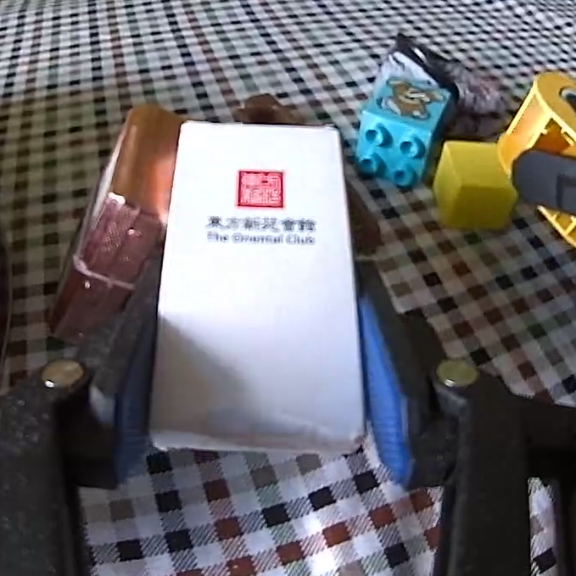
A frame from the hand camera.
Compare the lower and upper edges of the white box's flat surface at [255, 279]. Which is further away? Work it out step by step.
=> Normal (right, down, forward): (0.09, -0.37, -0.92)
Result: upper
